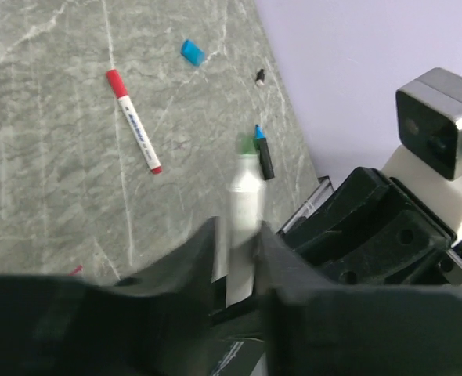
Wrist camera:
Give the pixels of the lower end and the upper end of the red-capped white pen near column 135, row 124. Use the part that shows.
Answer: column 158, row 173 and column 110, row 70
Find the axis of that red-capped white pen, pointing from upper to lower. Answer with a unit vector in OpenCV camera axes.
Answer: x=0.38, y=0.91, z=0.16
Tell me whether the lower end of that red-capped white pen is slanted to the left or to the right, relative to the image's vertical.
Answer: to the right
